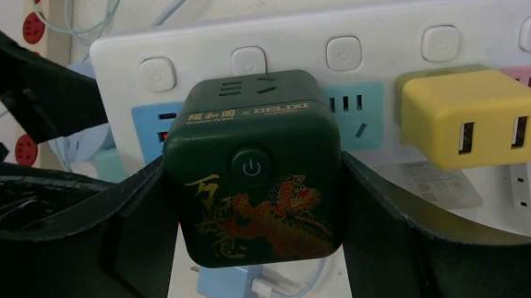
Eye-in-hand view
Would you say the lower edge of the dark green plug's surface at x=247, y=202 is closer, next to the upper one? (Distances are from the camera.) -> no
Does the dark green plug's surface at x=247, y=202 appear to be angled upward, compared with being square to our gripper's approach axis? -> yes
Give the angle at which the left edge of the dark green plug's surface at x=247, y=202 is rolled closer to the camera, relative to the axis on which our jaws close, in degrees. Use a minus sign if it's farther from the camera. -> 0
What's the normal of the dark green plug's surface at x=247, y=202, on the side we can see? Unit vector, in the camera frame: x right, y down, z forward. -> [0.00, 0.39, -0.92]
